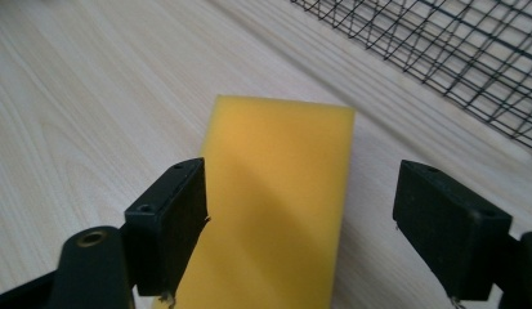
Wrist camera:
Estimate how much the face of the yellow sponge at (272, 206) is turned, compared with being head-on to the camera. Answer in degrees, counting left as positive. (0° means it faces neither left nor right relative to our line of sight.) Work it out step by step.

Normal (right, down, forward): (-0.16, -0.33, -0.93)
Result: 8

